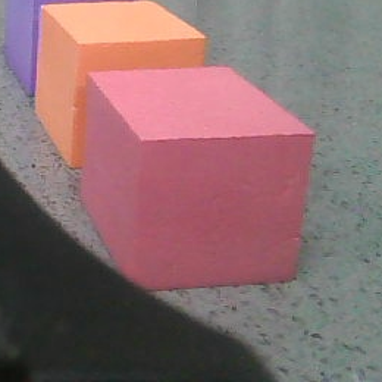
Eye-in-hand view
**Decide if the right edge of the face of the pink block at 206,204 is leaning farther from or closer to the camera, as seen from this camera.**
Farther.

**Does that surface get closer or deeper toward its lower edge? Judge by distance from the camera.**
Deeper.

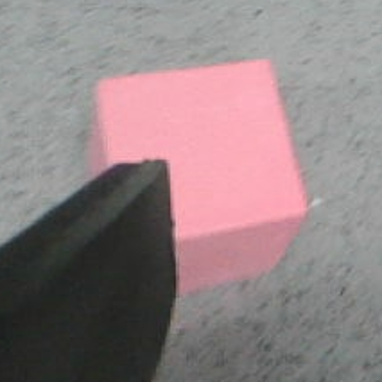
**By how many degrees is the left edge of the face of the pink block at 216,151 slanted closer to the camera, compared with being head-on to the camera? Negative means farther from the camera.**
8

